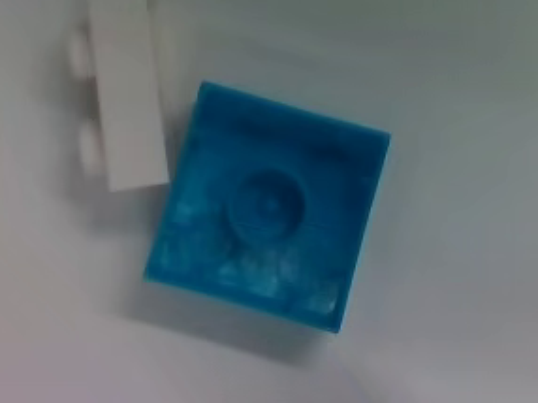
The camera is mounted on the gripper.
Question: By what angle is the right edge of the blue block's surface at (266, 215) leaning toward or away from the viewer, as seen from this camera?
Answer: 3 degrees toward

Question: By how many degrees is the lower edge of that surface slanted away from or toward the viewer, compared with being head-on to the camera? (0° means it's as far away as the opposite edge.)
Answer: 2 degrees away

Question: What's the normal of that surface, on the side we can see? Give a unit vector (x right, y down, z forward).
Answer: (-0.05, 0.03, -1.00)

